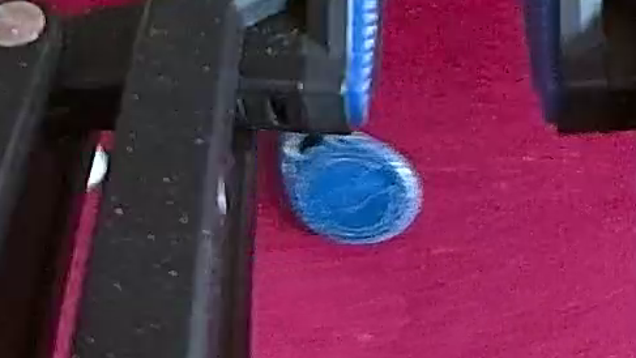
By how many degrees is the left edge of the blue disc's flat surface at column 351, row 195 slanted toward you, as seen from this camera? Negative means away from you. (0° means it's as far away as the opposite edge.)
-6
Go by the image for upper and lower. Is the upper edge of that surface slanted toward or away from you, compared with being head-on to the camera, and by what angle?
Toward by 25 degrees
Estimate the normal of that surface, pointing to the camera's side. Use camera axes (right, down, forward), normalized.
[-0.14, 0.40, -0.91]
